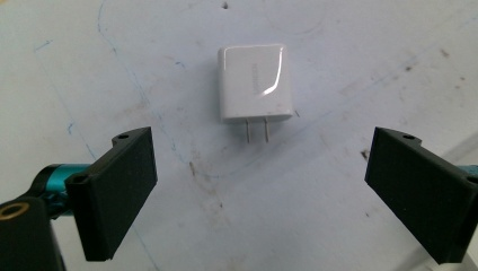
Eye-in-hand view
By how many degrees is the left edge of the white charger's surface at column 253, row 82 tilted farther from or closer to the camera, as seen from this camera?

3° closer to the camera.

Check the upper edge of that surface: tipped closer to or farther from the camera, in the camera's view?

Farther from the camera.

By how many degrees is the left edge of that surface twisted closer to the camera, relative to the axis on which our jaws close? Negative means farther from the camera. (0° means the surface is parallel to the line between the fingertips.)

0

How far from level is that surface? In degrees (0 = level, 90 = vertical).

1°.

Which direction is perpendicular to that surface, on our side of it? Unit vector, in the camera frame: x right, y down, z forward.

x=0.00, y=-0.11, z=-0.99

